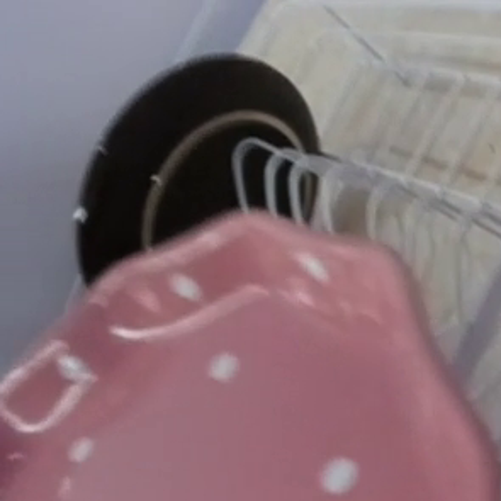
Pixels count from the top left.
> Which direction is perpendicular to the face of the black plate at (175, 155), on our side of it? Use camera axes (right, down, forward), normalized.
(0.55, 0.15, -0.82)
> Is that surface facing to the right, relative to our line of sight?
yes
